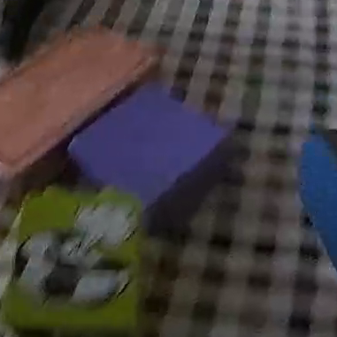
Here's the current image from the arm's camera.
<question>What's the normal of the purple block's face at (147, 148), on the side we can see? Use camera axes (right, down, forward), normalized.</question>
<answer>[-0.03, -0.60, -0.80]</answer>
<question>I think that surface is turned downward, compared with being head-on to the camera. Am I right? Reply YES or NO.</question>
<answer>NO</answer>
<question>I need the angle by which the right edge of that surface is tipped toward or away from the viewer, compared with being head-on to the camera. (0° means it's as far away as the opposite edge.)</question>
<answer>5° toward</answer>
